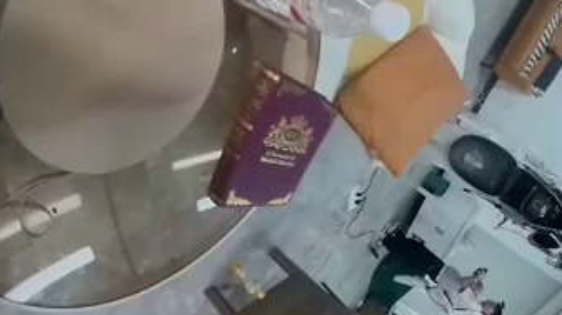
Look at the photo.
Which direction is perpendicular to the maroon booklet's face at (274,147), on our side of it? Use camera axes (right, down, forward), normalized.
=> [0.52, 0.50, -0.69]
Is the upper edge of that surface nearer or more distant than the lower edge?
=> Nearer.
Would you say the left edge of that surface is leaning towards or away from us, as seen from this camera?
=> Towards.
